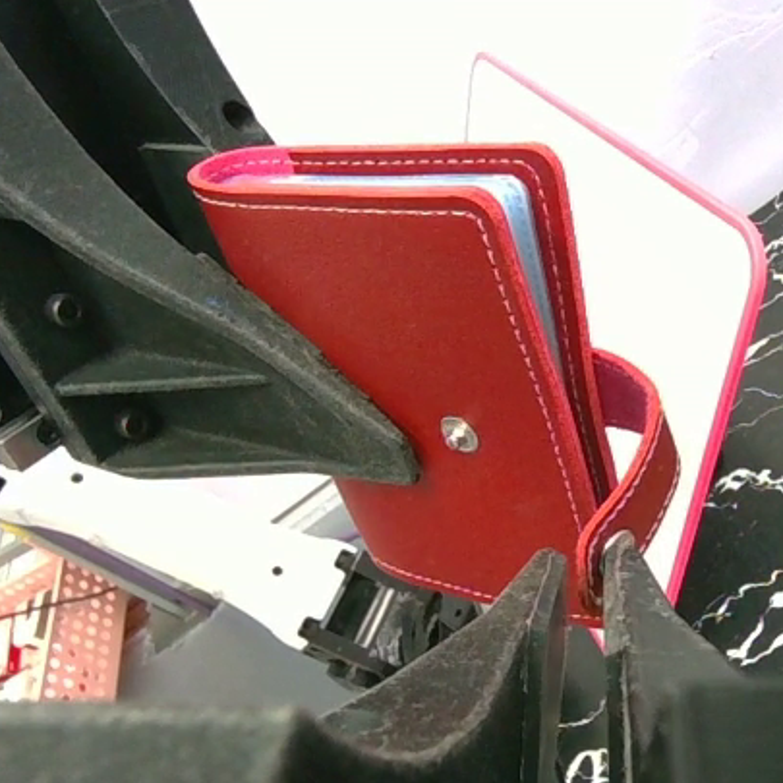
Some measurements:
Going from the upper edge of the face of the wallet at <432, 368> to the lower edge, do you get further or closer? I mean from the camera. further
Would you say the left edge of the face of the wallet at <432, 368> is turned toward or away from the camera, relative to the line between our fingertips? away from the camera
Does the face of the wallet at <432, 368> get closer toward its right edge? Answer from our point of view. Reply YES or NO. YES
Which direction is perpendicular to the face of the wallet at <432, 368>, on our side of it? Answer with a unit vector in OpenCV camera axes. x=-0.58, y=0.56, z=-0.59
